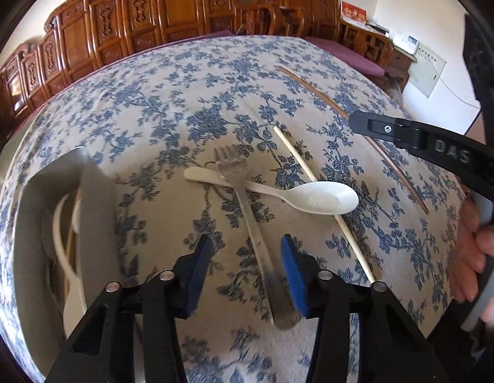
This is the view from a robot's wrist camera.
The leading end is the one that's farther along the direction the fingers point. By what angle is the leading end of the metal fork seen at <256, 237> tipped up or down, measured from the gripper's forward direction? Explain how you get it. Ends: upper <226, 144>; lower <287, 329>
Axis, lower to upper (right, down, forward): [-0.30, -0.86, 0.42]
Fingers: [-0.01, -0.26, 0.96]
Result: Up by 48 degrees
